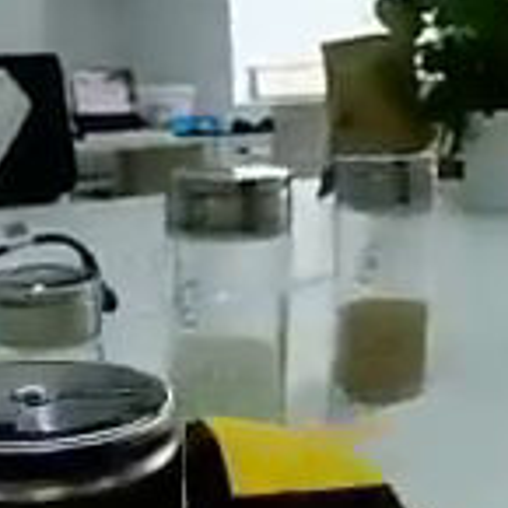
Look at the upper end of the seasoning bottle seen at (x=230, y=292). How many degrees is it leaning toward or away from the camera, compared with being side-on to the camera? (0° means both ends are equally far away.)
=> 17° toward the camera
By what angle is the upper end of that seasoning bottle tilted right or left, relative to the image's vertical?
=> 0°
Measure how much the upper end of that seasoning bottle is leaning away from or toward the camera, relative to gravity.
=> 1° toward the camera
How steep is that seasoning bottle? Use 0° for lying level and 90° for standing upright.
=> 89°
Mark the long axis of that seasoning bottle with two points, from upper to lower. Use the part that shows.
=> (x=229, y=166) and (x=228, y=418)
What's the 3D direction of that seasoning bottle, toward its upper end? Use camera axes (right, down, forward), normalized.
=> [-0.01, -0.97, -0.23]
